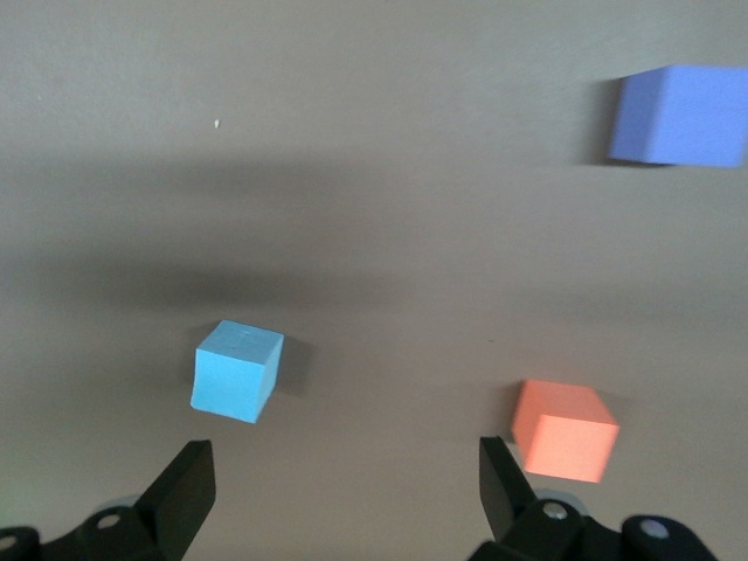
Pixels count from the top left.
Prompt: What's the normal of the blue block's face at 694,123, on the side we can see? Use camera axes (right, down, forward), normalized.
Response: x=-0.08, y=0.30, z=-0.95

